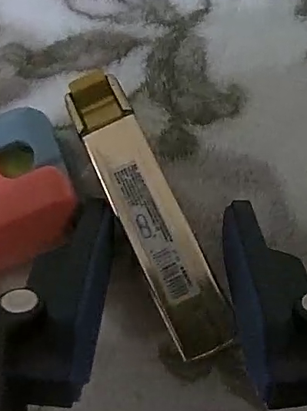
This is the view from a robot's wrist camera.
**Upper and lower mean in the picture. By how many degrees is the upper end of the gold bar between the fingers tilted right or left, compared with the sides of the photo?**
26° left

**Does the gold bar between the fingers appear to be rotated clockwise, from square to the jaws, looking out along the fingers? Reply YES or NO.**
NO

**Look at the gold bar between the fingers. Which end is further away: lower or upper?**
The upper end

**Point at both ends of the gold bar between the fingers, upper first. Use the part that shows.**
(82,75) and (218,350)

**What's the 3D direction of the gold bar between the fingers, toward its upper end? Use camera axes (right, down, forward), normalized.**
x=-0.43, y=-0.87, z=0.25

